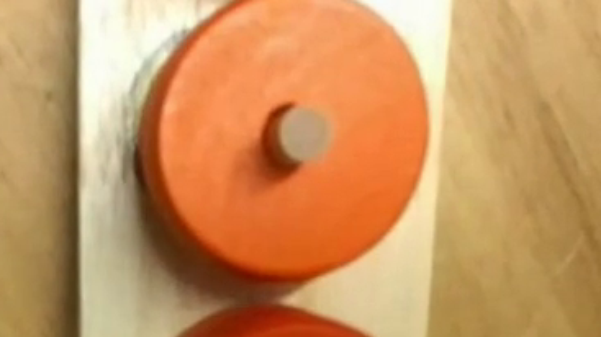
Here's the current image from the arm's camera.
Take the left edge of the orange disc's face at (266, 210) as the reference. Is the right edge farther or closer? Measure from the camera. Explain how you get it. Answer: Normal (right, down, forward): (0.20, -0.06, -0.98)
Result: farther
